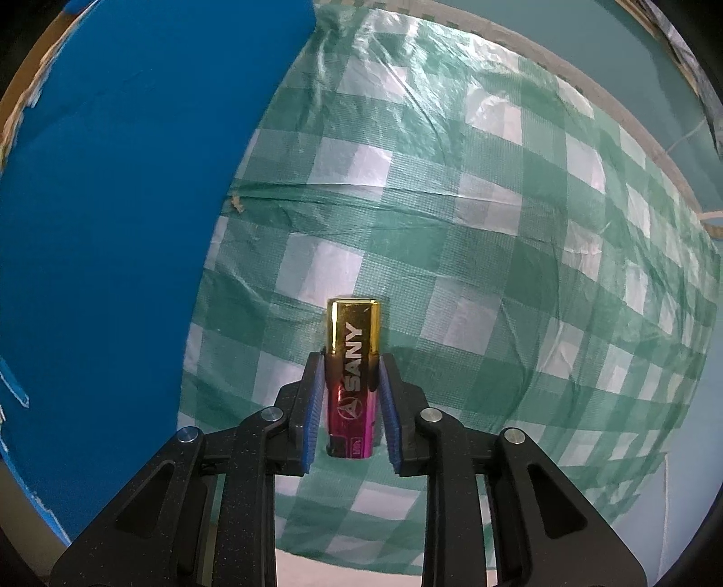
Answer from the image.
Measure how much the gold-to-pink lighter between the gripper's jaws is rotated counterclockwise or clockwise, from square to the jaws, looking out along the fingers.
1 deg clockwise
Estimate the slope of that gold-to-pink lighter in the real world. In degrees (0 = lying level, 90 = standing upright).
0 deg
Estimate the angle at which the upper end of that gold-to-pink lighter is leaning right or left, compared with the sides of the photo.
1 deg right
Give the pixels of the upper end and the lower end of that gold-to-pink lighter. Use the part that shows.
(354, 298) and (351, 459)
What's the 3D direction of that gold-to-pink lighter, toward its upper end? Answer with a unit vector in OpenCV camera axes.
[0.02, -1.00, -0.06]
